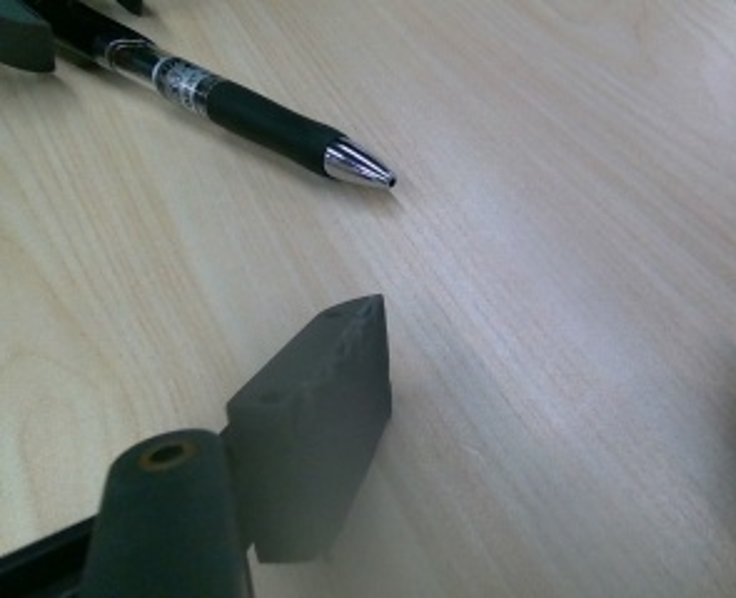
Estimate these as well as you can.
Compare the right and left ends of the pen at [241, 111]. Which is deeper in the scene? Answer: left
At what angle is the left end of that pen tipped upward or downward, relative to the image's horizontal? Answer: up by 27°
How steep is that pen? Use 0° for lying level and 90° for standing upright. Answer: 2°
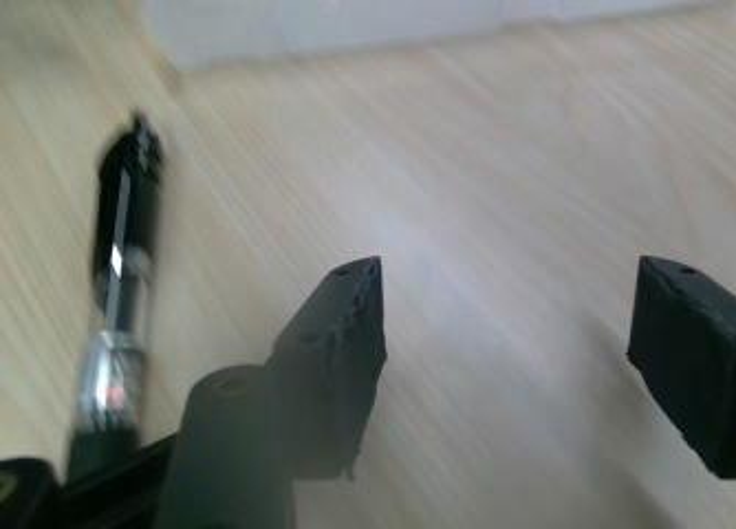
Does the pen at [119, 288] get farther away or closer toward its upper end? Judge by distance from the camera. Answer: farther away
